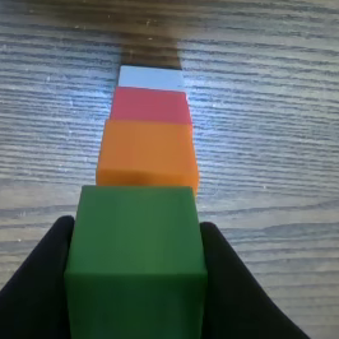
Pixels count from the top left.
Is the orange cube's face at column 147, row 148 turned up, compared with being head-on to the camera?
Yes
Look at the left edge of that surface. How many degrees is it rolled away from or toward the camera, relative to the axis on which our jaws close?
Toward by 2 degrees
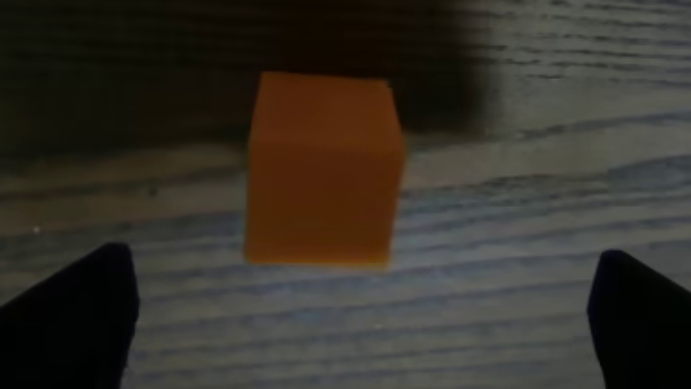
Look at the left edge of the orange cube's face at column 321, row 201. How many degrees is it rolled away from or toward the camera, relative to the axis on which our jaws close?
Toward by 6 degrees
